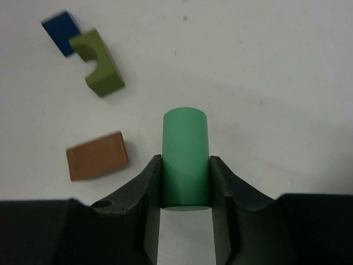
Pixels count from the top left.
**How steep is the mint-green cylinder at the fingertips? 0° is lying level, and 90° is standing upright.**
6 deg

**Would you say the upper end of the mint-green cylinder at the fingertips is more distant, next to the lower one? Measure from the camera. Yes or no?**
yes

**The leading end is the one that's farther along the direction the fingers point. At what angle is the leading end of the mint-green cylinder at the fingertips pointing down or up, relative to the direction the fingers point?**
17 deg up

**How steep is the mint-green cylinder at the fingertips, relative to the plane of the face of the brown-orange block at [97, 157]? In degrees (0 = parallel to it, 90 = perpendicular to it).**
9 deg

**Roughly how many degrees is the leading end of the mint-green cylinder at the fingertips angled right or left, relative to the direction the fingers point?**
2 deg left

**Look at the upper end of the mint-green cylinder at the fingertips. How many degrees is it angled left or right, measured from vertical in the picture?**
2 deg left

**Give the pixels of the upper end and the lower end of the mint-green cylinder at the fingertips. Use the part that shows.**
[183, 107] and [186, 210]

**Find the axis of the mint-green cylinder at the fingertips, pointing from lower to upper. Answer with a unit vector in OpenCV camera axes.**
x=-0.02, y=-0.92, z=0.38

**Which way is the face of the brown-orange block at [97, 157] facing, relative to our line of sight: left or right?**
left

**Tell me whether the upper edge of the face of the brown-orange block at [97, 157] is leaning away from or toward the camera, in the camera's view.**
away from the camera

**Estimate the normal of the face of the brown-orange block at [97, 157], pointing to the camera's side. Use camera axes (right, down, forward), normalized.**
x=-0.13, y=-0.23, z=-0.97

